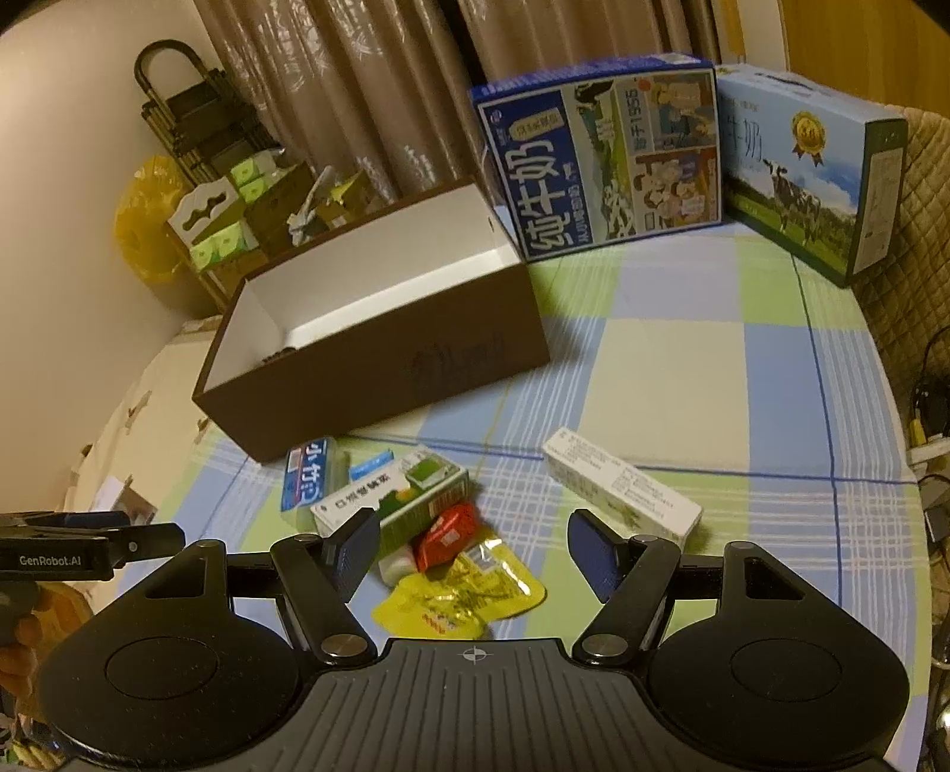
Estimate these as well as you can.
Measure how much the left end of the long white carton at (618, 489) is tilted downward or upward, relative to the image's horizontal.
32 degrees up
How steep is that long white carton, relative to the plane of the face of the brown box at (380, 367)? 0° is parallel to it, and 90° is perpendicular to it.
58 degrees
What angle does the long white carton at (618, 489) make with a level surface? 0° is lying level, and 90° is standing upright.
3 degrees
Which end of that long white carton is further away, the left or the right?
left
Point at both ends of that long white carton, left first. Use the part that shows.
(545, 443) and (690, 534)
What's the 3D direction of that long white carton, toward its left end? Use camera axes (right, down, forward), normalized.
(-0.63, -0.37, 0.68)
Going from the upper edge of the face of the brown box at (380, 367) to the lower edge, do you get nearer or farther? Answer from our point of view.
farther
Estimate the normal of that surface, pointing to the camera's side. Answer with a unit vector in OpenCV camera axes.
(0.18, 0.70, -0.69)
